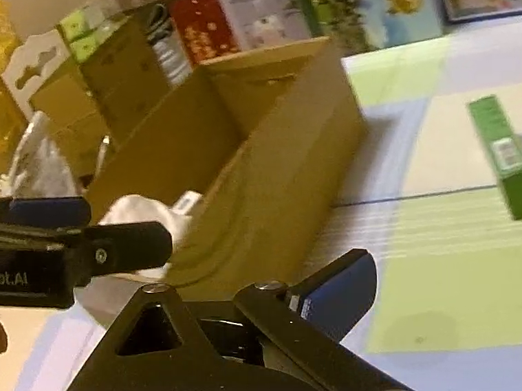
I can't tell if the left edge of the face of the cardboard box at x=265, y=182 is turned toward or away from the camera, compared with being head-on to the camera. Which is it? toward
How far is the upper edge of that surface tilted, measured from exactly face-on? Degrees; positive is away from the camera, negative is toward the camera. 2
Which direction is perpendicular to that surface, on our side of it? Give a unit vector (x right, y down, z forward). x=0.78, y=-0.01, z=-0.63
